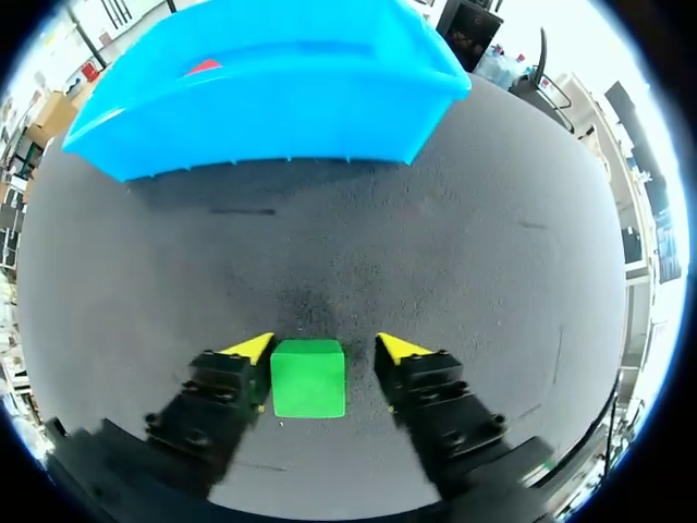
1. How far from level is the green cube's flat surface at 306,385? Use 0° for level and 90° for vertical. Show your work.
Normal (right, down, forward): (0.23, -0.14, -0.96)
Up: (0.11, -0.15, -0.98)
Result: 7 degrees.
